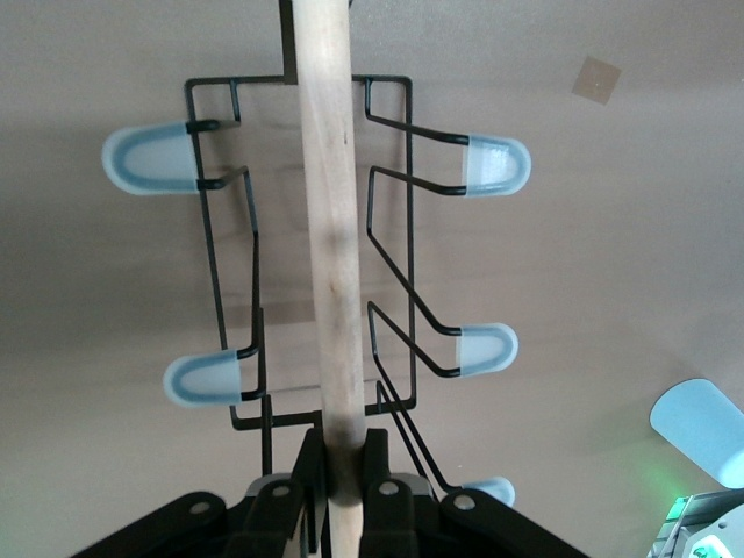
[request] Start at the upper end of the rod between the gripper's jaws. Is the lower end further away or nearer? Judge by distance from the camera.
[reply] Further away.
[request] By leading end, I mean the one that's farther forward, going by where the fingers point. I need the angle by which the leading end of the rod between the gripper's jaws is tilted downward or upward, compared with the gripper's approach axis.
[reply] 76 degrees down.
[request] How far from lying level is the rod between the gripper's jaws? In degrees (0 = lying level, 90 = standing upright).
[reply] 8 degrees.
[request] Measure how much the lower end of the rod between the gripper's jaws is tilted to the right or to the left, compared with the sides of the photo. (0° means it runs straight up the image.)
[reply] 3 degrees right.
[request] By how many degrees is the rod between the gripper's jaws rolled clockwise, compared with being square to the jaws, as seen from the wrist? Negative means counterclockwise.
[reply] 0
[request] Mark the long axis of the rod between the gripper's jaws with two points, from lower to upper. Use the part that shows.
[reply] 348,556 and 323,0
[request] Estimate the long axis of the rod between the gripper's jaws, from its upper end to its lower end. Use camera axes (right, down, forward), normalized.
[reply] [0.02, 0.95, 0.32]
